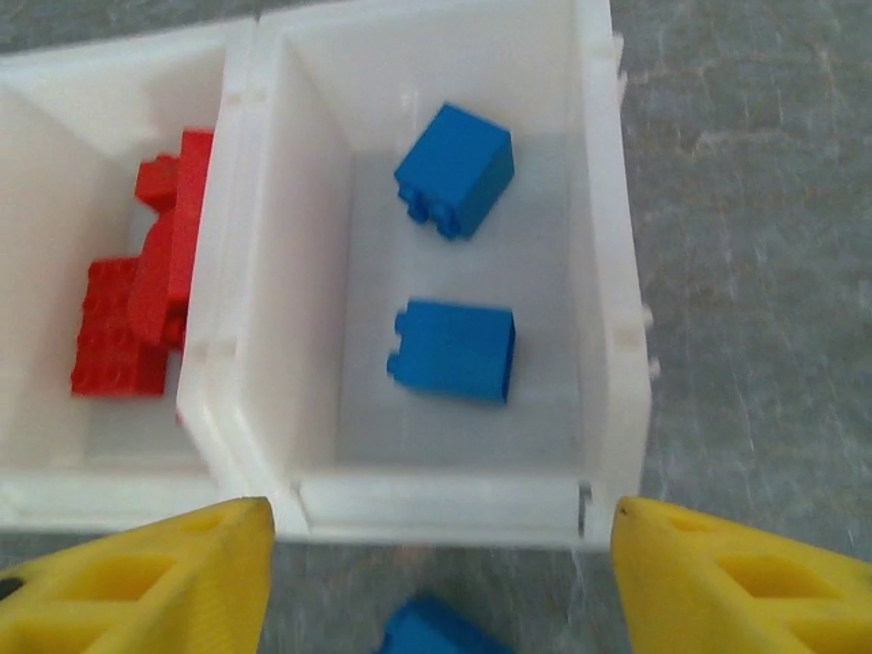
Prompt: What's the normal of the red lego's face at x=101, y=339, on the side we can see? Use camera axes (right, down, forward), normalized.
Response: [-0.19, -0.22, -0.96]

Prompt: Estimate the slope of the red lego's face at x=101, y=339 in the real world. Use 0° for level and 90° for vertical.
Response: 3°

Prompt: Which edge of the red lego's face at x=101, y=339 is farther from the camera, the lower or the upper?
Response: the upper edge

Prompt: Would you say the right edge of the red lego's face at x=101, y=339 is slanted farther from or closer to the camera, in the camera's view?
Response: closer to the camera

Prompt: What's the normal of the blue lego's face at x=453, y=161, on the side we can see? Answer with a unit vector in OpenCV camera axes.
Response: [-0.19, -0.25, -0.95]

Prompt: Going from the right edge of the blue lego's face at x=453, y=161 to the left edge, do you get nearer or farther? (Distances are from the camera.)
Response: farther

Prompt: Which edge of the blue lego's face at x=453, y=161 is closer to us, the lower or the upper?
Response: the lower edge

